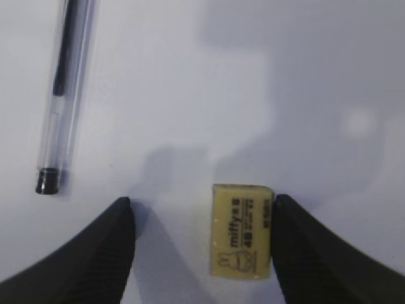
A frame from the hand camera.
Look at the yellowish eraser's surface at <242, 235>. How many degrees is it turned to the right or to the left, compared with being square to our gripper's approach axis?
6 deg left
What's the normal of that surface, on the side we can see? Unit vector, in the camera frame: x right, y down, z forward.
(-0.07, 0.06, -1.00)
